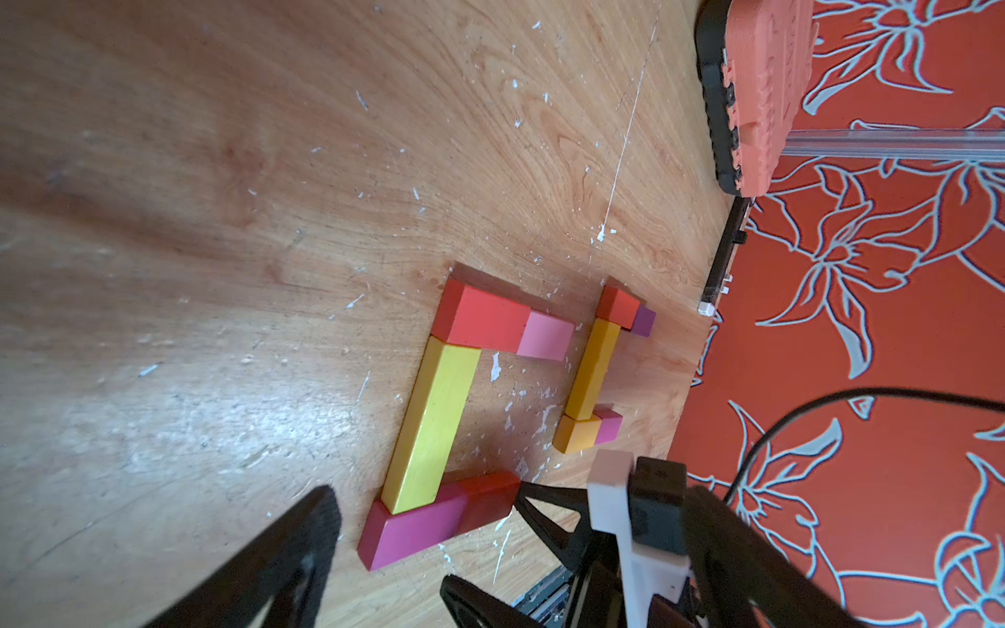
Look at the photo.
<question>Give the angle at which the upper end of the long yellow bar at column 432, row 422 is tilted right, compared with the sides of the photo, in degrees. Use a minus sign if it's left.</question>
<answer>16</answer>
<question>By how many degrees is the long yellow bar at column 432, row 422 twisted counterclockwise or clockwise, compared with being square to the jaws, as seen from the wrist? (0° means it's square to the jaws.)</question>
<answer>19° clockwise.</answer>
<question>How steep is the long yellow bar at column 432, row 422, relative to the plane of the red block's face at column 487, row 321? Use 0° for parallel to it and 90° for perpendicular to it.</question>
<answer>1°.</answer>
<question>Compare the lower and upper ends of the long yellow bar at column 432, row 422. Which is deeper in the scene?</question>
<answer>Lower.</answer>
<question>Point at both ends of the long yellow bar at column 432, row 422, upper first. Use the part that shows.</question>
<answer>column 455, row 340 and column 404, row 518</answer>
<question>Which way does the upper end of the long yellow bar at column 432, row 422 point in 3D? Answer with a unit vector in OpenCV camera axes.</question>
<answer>(0.30, -0.95, -0.08)</answer>
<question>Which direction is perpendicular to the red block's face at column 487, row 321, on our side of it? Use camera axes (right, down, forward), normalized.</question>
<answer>(0.71, 0.30, -0.64)</answer>
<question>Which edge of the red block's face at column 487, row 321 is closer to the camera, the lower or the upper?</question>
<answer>Upper.</answer>
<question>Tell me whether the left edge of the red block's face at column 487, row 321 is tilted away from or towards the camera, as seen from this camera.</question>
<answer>Towards.</answer>
